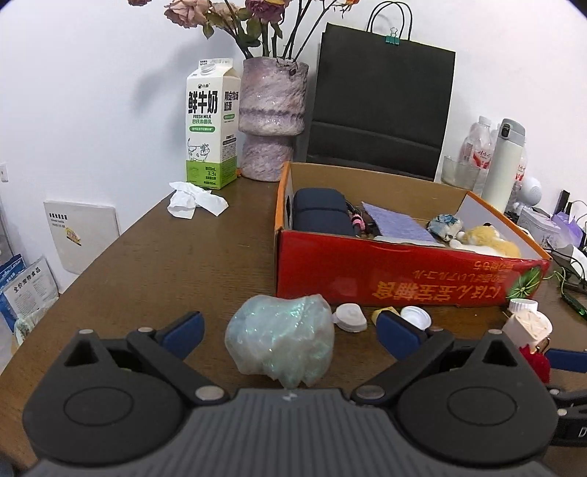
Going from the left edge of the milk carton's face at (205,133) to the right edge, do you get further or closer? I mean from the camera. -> closer
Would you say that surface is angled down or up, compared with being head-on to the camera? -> down
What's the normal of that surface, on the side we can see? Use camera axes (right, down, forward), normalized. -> (-0.22, 0.46, -0.86)
